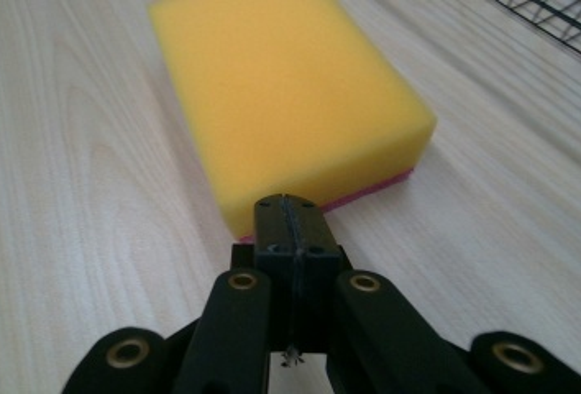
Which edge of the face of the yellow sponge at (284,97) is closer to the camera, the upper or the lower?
the lower edge
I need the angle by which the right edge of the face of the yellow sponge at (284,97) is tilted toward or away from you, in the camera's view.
toward me by 6°
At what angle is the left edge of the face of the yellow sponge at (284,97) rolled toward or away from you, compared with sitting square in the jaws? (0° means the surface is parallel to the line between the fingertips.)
away from me by 10°
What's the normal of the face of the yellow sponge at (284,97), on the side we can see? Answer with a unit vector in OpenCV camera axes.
[-0.05, -0.42, -0.91]
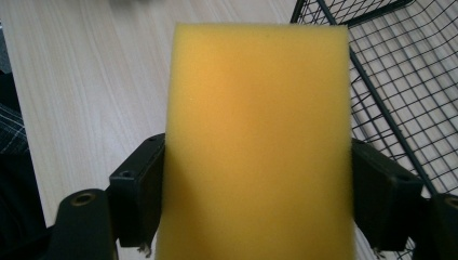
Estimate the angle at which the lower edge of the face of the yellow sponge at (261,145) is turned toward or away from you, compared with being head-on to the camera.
toward me by 2°
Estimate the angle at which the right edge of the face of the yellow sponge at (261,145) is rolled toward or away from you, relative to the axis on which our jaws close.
toward me by 1°
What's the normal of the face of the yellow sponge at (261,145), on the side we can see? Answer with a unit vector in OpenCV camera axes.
[-0.01, -0.10, -0.99]
